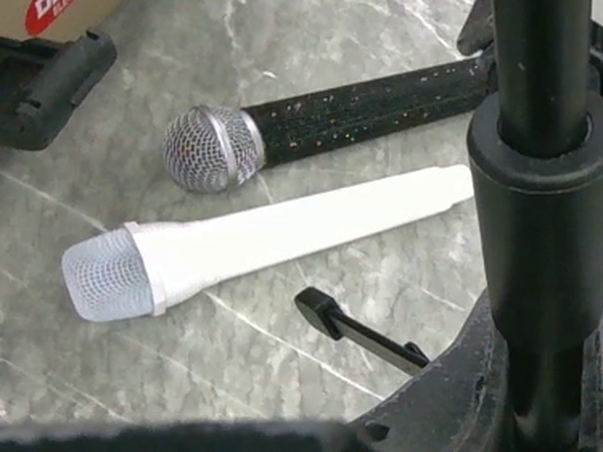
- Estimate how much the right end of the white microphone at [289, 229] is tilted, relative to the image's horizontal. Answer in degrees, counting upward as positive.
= 16
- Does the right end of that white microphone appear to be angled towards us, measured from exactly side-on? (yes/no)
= no
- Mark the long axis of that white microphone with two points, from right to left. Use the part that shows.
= [470, 178] and [69, 291]
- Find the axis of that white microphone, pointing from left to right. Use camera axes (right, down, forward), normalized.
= [0.87, -0.26, 0.42]
